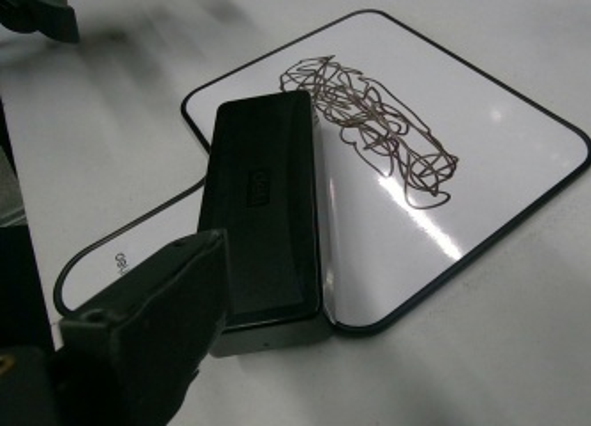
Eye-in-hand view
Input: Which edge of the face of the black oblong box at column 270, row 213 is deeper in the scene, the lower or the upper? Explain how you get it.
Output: Normal (right, down, forward): x=-0.26, y=-0.57, z=-0.77
Result: the upper edge
